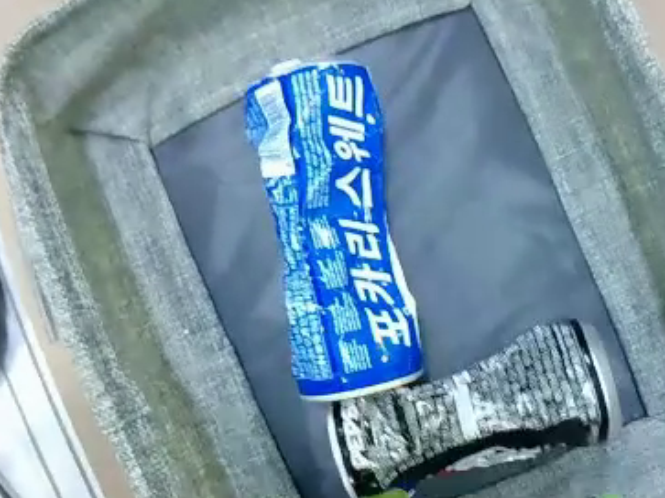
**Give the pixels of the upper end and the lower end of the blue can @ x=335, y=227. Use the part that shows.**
x=302, y=62 and x=369, y=393

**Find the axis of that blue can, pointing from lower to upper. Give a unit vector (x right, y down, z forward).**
x=-0.20, y=-0.98, z=0.04

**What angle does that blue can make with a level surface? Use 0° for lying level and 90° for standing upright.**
1°

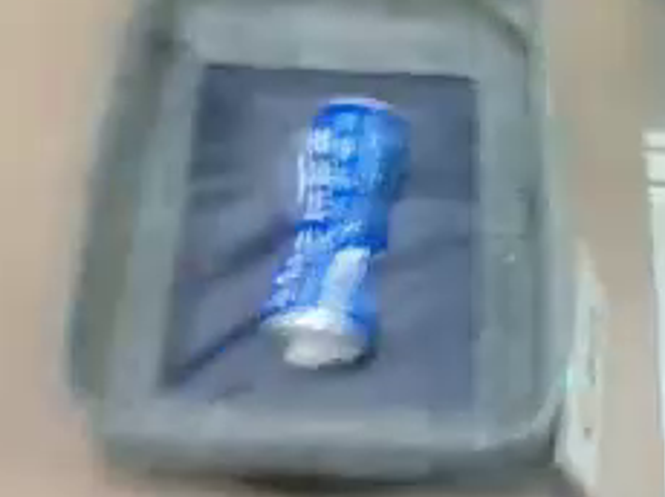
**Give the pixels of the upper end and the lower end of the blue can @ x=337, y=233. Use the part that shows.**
x=362, y=97 and x=314, y=368

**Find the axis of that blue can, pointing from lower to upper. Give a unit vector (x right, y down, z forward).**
x=0.15, y=-0.85, z=0.50

